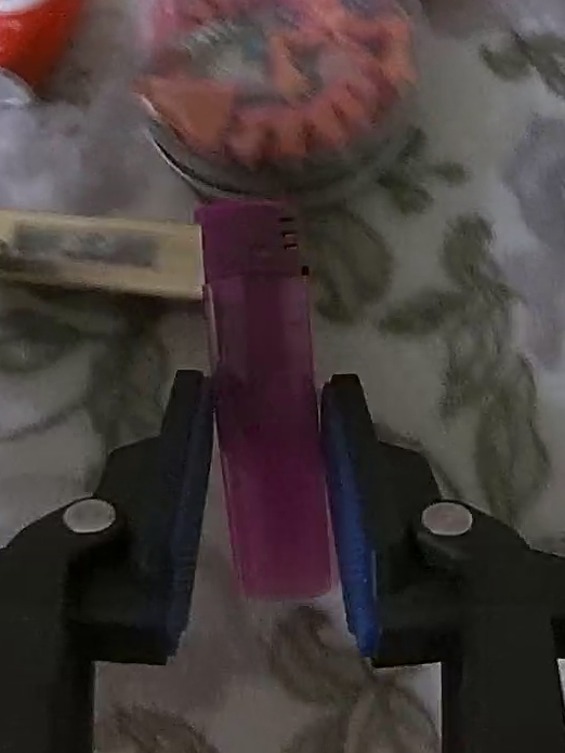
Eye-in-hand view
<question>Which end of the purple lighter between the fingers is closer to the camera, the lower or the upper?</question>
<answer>upper</answer>
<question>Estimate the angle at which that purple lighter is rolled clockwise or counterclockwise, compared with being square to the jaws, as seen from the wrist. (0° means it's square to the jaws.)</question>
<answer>6 deg CCW</answer>
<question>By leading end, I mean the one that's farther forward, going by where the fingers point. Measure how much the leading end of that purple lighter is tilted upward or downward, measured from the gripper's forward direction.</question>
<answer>67 deg up</answer>
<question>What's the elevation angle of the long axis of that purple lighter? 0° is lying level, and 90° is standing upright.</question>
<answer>13 deg</answer>
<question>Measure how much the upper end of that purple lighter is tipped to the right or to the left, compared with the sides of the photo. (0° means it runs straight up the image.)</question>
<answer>5 deg left</answer>
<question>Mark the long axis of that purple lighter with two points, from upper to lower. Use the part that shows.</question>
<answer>(250, 198) and (286, 599)</answer>
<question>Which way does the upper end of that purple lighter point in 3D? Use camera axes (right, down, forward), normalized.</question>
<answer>(-0.09, -0.99, -0.10)</answer>
